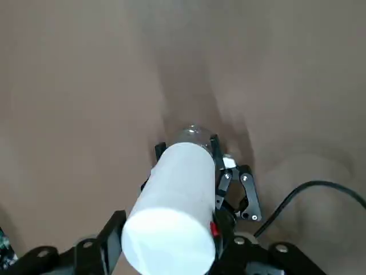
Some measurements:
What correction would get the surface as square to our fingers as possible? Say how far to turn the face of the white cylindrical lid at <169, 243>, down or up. turn it up by 4 deg
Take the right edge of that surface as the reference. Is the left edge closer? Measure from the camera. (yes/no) no
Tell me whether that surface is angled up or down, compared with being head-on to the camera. down
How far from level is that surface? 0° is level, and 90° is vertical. 8 deg
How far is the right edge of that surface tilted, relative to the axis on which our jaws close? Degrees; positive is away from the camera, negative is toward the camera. -5
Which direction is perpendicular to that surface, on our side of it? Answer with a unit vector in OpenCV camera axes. x=-0.09, y=0.18, z=-0.98
